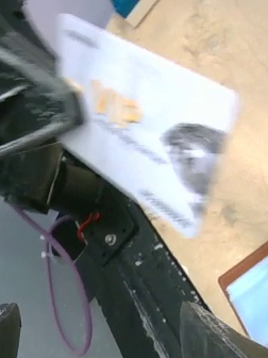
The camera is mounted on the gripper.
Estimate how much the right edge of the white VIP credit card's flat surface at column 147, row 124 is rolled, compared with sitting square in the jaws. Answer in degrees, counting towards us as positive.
51
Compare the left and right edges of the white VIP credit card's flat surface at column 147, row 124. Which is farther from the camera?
Left
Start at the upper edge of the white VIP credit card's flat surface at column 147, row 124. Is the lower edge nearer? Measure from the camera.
Nope
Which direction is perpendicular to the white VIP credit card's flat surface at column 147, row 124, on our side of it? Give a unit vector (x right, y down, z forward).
(-0.74, 0.26, -0.62)
